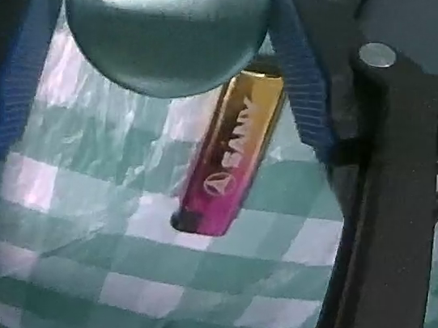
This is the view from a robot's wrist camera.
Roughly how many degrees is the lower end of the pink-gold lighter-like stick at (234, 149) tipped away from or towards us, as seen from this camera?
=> away from us by 32°
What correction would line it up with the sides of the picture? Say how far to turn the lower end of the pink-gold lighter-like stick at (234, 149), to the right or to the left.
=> turn it to the right by 23°
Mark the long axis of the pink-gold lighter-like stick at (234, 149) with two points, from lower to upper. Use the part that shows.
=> (193, 236) and (270, 59)
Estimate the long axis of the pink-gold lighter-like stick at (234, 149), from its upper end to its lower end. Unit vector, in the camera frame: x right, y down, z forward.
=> x=-0.30, y=0.78, z=0.54
